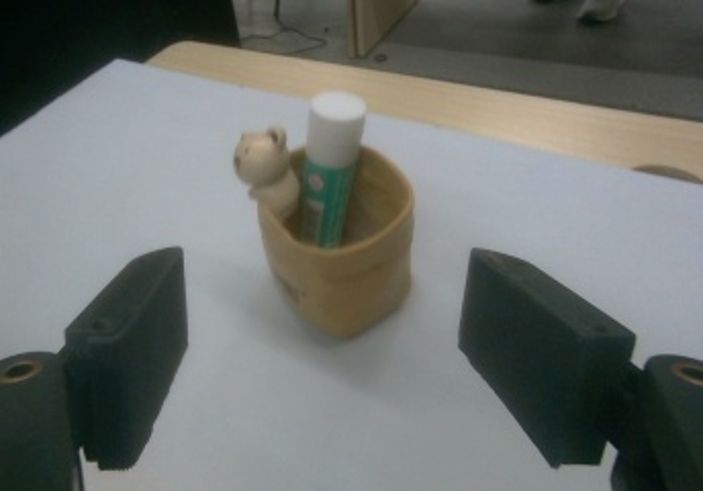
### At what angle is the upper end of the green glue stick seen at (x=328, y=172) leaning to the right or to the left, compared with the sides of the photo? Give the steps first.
Ends: upper (x=341, y=93); lower (x=317, y=246)
Result: 9 deg to the right

